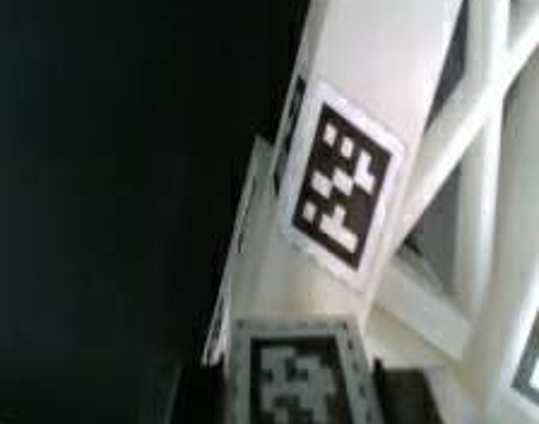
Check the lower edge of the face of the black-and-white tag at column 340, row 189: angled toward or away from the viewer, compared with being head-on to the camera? away
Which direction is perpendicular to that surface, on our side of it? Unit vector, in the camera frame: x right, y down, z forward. x=0.03, y=0.30, z=-0.95
